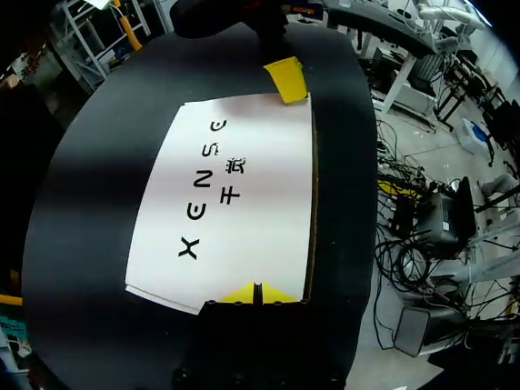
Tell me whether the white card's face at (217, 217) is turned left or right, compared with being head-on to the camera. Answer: left
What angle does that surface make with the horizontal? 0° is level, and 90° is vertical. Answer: 8°
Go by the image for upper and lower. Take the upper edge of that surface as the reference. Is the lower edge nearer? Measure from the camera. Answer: yep
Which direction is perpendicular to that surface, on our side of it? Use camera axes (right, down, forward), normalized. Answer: (-0.18, -0.37, -0.91)
